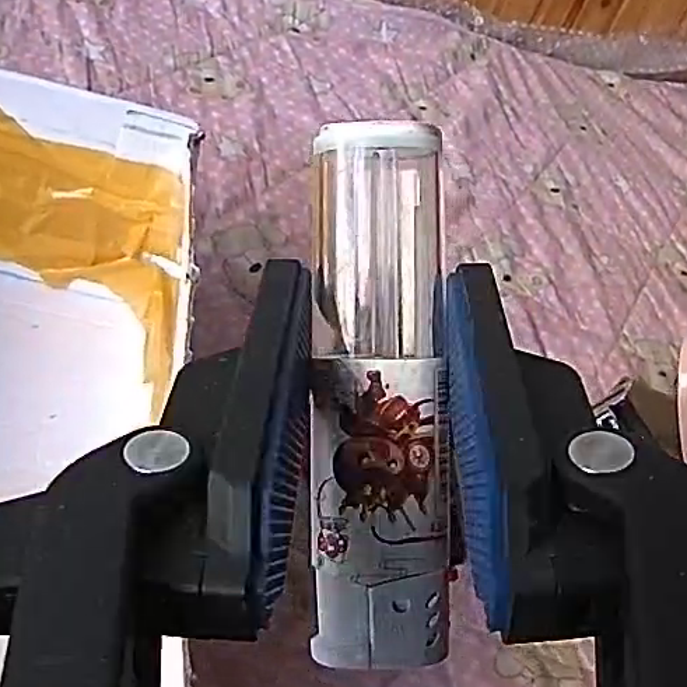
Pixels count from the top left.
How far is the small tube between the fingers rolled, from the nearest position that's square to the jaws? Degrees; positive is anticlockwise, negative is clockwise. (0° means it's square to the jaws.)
0
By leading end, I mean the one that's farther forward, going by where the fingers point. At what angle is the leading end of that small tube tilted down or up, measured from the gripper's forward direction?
56 deg up
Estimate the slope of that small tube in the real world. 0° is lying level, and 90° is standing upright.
38 deg
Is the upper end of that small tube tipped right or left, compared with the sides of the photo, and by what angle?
0 deg
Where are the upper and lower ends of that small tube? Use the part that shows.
379,122 and 376,669
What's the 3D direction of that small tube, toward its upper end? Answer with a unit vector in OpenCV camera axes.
[0.01, -1.00, 0.00]
